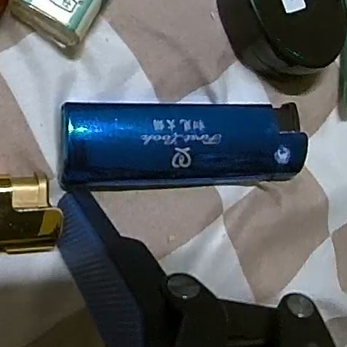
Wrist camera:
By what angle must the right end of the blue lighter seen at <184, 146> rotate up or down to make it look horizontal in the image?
Turn it 1° down.
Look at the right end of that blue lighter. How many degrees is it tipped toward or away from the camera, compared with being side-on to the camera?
27° away from the camera.
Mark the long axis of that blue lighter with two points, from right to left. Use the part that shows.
<308, 142> and <58, 147>
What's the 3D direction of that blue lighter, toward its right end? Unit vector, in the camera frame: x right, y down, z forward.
x=0.92, y=0.00, z=0.39
